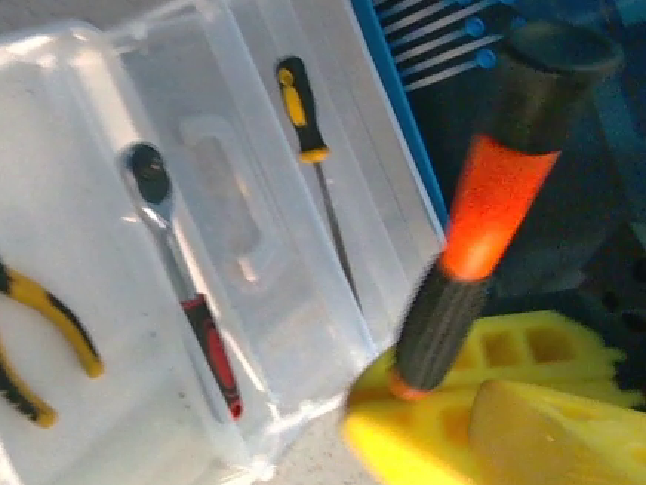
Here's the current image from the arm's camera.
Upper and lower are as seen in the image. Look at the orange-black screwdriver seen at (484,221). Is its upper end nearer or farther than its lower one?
nearer
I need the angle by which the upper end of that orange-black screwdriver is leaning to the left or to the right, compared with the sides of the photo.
to the right by 24°
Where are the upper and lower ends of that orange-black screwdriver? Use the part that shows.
(570,24) and (404,400)
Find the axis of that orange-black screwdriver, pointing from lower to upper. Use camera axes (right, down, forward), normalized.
(0.13, -0.68, -0.72)
